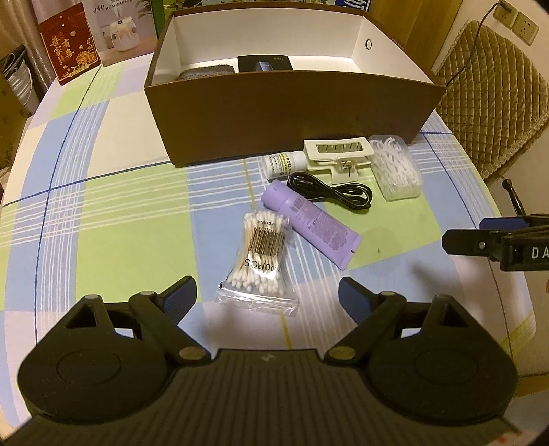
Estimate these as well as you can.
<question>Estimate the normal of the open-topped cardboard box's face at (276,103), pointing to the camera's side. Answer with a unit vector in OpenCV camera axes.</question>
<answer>[0.19, 0.90, -0.39]</answer>
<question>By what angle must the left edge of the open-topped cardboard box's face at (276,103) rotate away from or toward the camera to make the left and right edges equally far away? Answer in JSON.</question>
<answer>{"turn": "away", "degrees": 15}</answer>
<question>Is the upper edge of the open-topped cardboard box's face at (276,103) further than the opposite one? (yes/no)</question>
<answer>no</answer>
